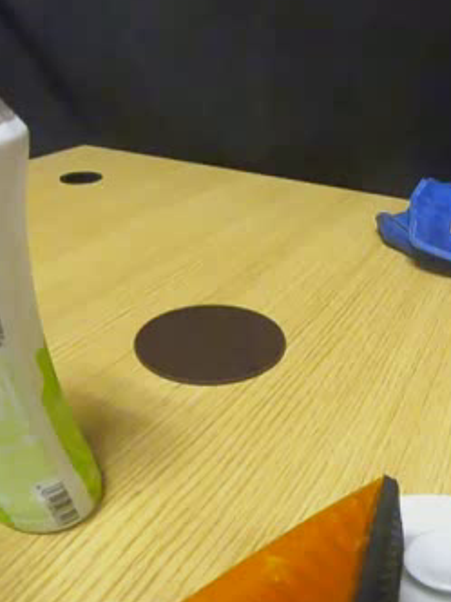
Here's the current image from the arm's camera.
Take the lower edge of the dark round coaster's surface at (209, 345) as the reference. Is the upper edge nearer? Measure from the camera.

No.

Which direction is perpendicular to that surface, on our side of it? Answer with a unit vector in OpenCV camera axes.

(-0.05, -0.88, -0.47)

